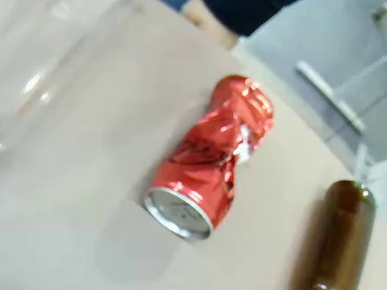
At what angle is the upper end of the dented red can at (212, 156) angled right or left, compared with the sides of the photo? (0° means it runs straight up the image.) right by 31 degrees
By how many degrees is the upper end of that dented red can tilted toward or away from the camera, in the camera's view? away by 35 degrees
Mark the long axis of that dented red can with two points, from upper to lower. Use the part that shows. (255, 81) and (166, 228)
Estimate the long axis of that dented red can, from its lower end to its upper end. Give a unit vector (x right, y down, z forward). (0.46, -0.70, 0.54)
